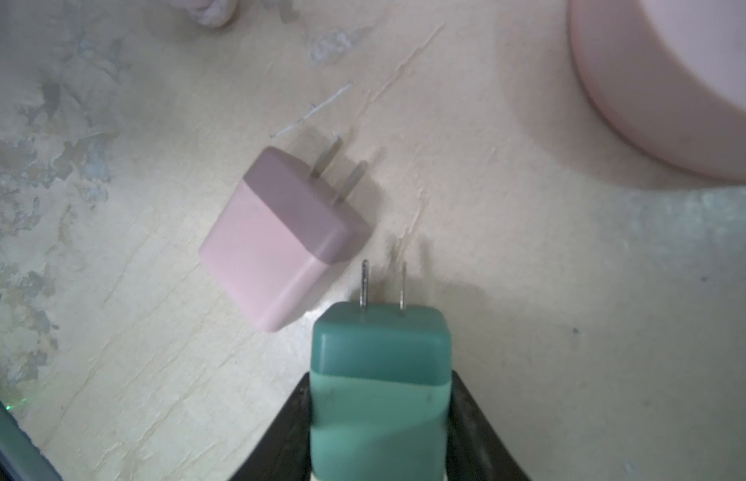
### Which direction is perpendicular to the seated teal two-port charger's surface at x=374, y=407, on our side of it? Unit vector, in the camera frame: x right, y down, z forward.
[-0.12, 0.00, -0.99]

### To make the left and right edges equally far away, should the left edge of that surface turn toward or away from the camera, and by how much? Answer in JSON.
{"turn": "toward", "degrees": 7}

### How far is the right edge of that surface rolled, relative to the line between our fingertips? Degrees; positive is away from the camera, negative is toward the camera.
-6

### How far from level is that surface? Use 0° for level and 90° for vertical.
8 degrees

